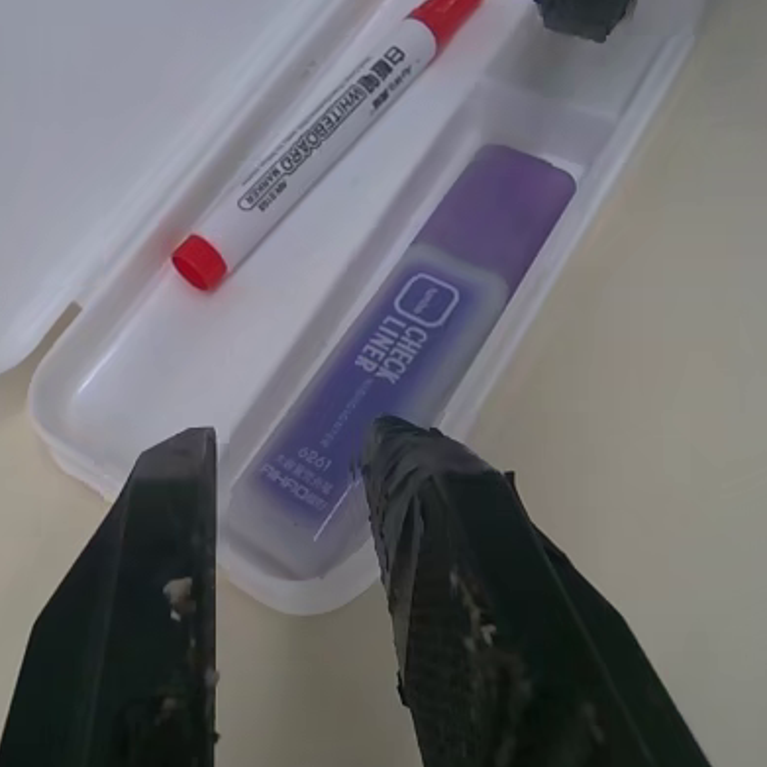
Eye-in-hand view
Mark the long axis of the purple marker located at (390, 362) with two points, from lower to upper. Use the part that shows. (250, 552) and (541, 157)
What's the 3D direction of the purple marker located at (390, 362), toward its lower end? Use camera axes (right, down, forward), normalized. x=-0.56, y=0.78, z=-0.29
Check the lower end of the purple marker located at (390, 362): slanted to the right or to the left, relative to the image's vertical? to the left
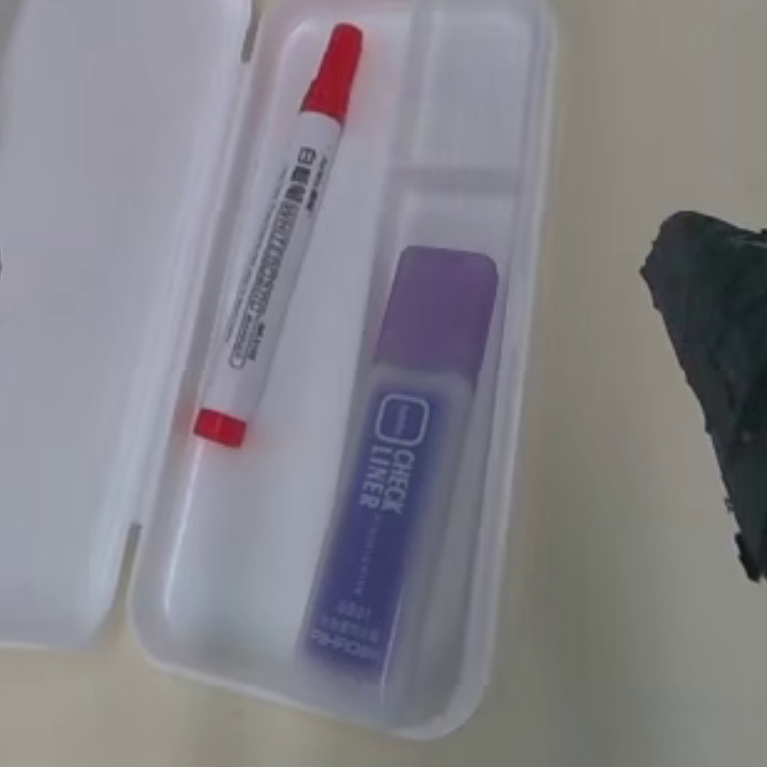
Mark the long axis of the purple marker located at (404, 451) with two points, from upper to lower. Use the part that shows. (455, 247) and (349, 673)
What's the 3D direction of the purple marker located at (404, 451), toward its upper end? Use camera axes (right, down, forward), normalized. x=0.26, y=-0.95, z=0.14
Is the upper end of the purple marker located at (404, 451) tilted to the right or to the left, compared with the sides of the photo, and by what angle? 14 degrees to the right
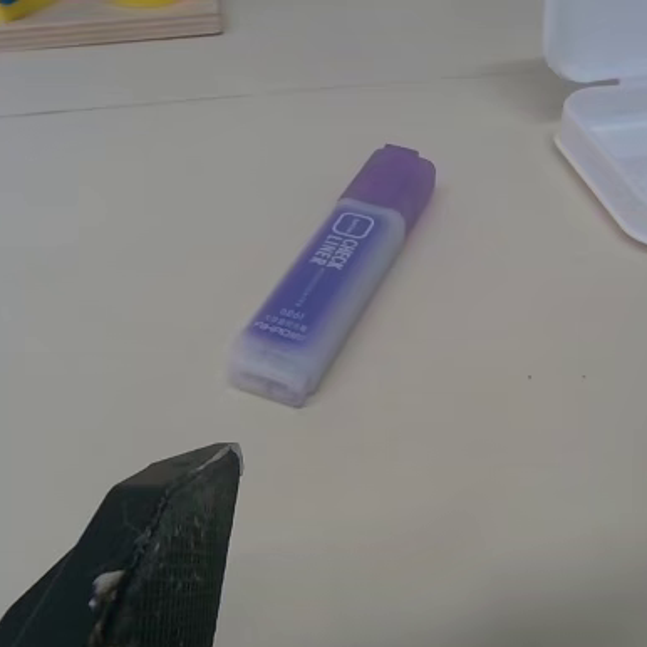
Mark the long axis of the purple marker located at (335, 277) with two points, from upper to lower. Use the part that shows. (415, 151) and (258, 399)
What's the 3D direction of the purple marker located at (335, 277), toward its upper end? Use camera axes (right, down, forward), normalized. x=0.41, y=-0.67, z=0.61
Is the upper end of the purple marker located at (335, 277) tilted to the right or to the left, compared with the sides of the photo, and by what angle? 32 degrees to the right
